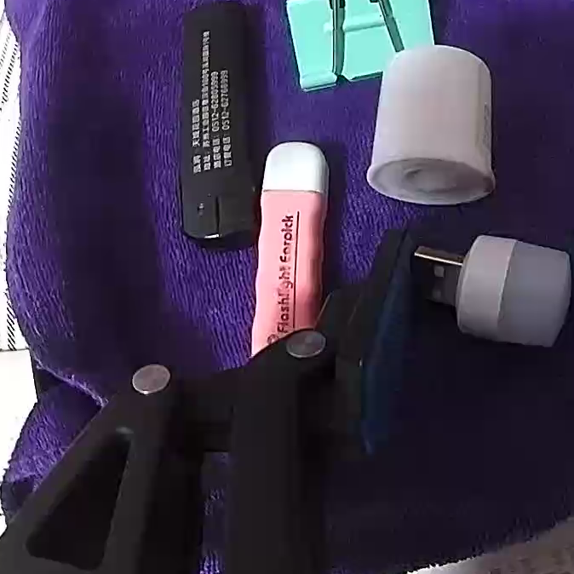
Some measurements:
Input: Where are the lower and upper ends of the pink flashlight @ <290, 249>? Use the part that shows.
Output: <285, 357> and <300, 141>
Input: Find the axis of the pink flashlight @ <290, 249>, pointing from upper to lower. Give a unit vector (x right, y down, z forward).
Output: (-0.08, 0.98, -0.17)
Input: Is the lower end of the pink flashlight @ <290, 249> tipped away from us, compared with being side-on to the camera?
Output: No
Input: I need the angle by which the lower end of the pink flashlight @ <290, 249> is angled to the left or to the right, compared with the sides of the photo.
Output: Left by 4 deg
